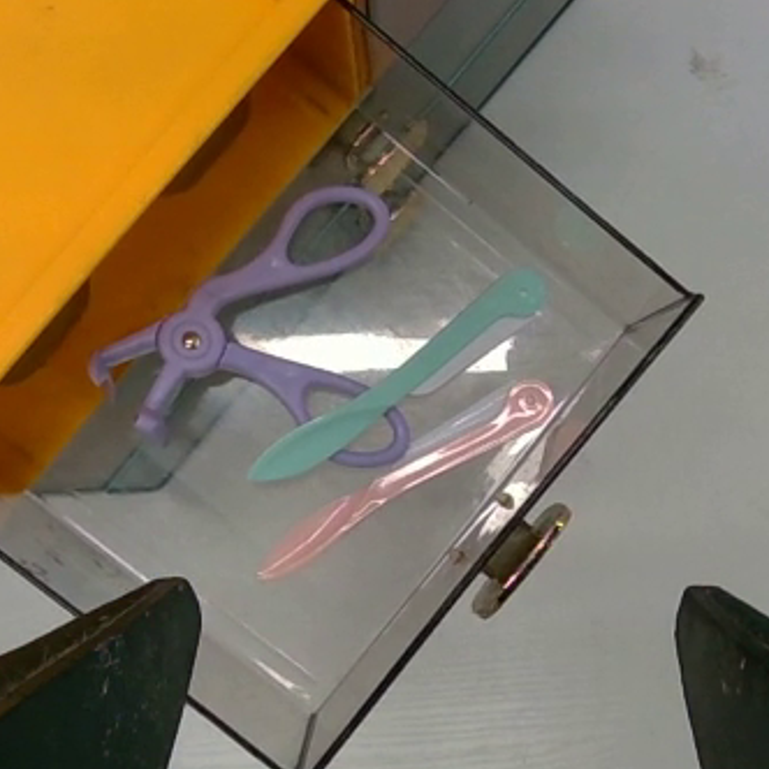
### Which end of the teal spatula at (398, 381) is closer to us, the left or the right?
Left.

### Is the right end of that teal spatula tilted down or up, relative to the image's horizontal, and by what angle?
37 deg up.

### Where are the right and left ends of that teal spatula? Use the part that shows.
(539, 274) and (258, 488)

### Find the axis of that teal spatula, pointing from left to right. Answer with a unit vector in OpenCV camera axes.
x=0.79, y=-0.60, z=0.13

